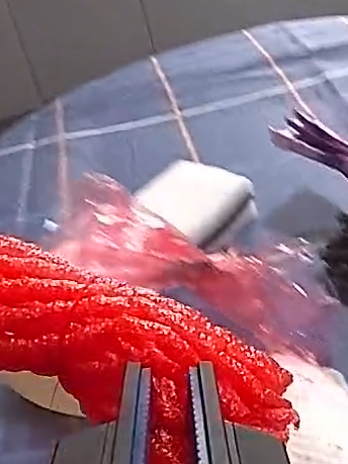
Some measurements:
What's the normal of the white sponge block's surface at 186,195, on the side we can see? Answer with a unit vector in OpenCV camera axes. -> x=-0.18, y=-0.75, z=-0.64
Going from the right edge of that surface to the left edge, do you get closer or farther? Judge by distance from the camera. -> farther
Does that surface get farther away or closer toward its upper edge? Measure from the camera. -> farther away
